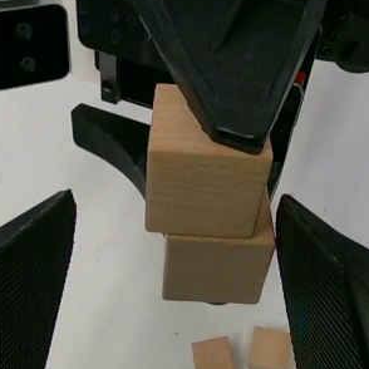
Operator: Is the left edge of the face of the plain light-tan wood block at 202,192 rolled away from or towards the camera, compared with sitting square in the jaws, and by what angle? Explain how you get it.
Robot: Normal (right, down, forward): x=-0.06, y=0.64, z=-0.77
Line between the fingertips: x=1.00, y=0.01, z=-0.02
Result: 2° away
